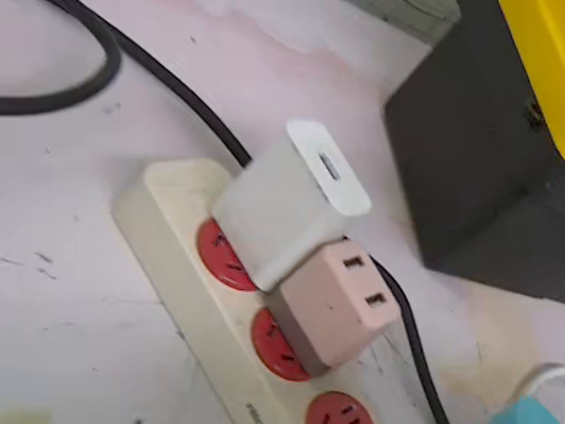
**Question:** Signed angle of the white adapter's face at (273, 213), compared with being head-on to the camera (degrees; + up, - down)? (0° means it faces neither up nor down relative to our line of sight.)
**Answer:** -8

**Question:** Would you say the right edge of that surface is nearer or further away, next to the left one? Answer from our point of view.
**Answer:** nearer

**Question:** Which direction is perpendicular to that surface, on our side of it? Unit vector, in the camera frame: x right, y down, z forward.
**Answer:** x=-0.68, y=0.10, z=-0.73

